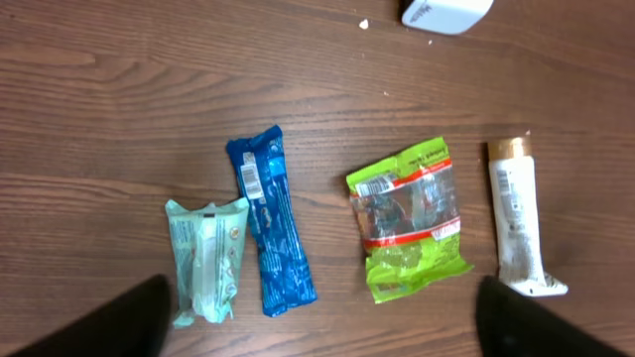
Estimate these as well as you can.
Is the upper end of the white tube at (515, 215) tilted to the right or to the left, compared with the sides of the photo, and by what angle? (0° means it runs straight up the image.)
left by 8°
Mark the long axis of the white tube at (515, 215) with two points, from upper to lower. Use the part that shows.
(505, 139) and (526, 295)
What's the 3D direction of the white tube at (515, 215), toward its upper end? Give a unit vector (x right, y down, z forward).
(-0.17, -0.99, -0.04)
